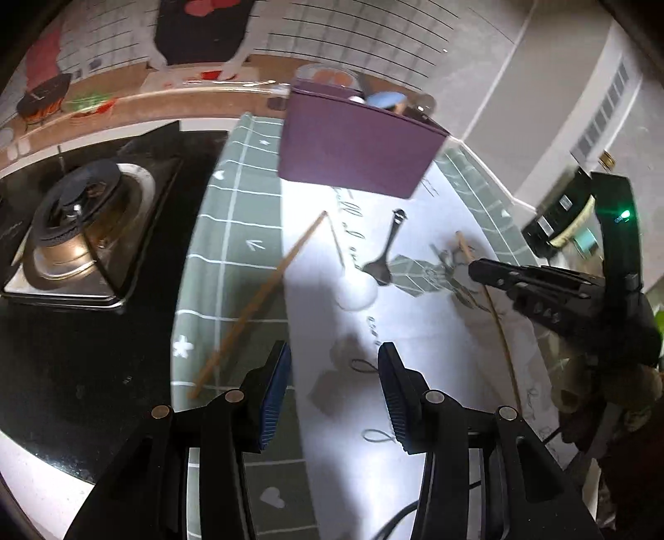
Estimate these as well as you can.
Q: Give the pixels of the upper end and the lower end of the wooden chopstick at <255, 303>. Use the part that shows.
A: <326, 211> and <190, 398>
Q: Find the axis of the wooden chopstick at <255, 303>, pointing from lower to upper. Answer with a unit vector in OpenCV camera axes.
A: x=0.37, y=-0.64, z=0.67
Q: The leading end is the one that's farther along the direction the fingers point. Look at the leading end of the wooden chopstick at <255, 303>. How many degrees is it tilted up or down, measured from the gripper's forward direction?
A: 31° up
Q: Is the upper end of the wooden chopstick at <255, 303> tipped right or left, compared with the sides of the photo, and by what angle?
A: 36° right
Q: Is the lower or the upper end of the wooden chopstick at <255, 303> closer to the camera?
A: lower
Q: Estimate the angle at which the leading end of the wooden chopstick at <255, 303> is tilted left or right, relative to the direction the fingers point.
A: 25° right
